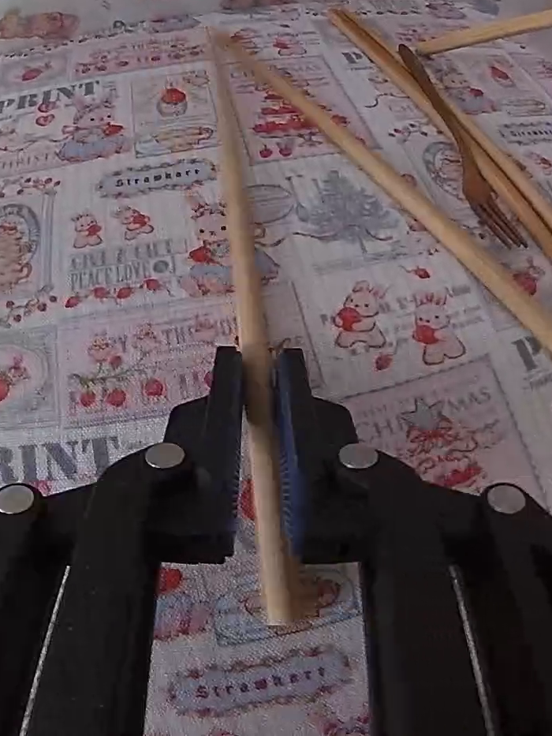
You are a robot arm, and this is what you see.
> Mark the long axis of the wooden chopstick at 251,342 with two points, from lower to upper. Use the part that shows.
283,625 and 222,55
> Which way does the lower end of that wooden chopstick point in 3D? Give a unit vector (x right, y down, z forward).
[0.12, 0.91, -0.41]
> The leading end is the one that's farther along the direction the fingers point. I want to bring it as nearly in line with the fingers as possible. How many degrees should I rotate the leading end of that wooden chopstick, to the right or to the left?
turn it 6 deg right
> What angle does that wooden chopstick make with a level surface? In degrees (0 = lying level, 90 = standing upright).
3 deg
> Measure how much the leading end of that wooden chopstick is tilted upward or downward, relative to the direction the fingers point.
35 deg up
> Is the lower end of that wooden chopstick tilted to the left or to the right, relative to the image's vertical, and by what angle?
6 deg right
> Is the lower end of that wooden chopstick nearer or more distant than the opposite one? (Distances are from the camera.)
nearer
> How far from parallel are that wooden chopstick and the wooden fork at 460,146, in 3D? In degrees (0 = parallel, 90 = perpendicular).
6 deg
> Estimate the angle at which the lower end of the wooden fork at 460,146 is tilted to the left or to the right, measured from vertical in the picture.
26 deg right
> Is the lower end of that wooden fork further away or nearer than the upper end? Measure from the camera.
nearer
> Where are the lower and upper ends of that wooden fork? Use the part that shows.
508,254 and 405,42
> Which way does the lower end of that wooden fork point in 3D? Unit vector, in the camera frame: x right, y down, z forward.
[0.11, 0.94, -0.32]
